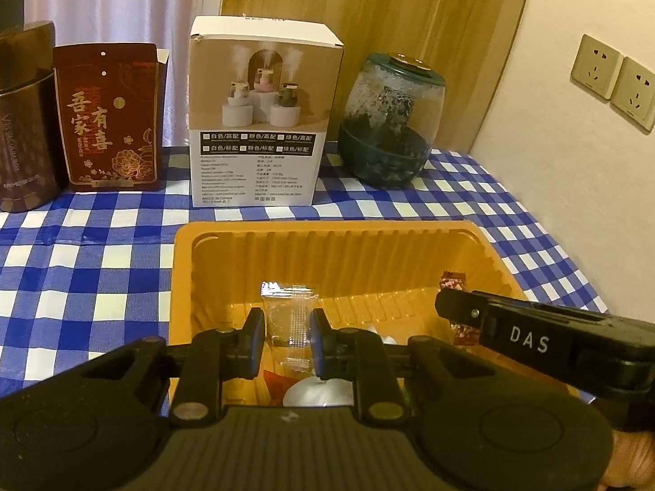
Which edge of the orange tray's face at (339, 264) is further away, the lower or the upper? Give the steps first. Normal (right, down, forward): x=0.30, y=0.50, z=-0.81
Result: lower
